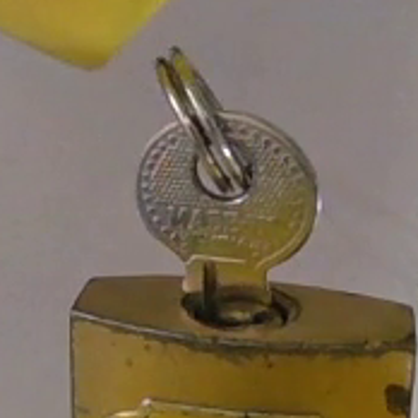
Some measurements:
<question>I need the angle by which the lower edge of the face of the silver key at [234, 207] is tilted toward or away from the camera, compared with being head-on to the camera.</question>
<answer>3 degrees away from the camera</answer>
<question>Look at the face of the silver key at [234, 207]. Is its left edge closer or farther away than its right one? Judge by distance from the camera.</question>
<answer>Farther away</answer>
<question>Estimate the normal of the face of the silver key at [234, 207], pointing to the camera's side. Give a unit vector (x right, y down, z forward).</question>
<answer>(-0.18, 0.06, -0.98)</answer>
